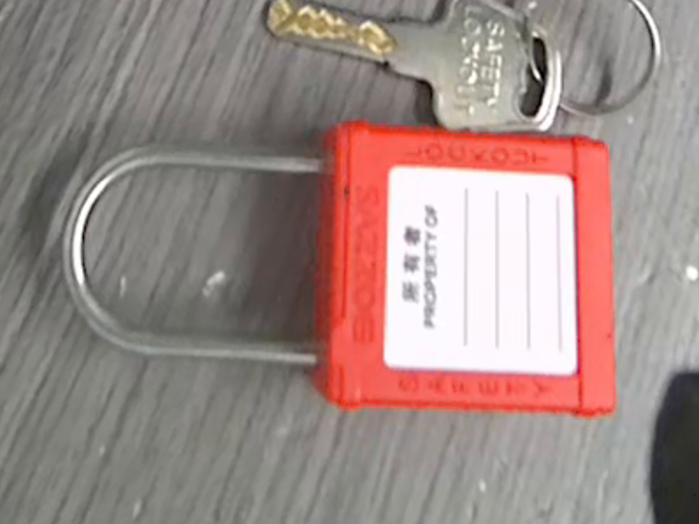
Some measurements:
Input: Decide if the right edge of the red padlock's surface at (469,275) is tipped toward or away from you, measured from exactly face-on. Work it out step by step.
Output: Normal (right, down, forward): x=0.19, y=0.04, z=-0.98
Result: away
